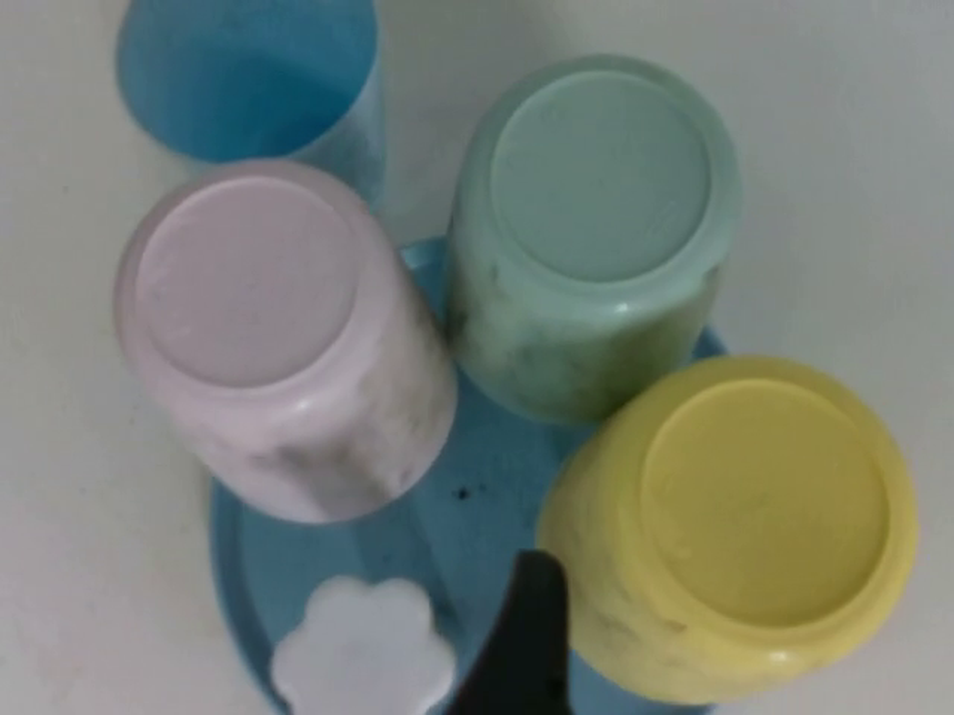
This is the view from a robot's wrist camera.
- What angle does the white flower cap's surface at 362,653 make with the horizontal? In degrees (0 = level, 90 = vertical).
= 9°
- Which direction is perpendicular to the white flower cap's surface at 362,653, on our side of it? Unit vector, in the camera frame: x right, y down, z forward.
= x=0.08, y=-0.39, z=-0.92
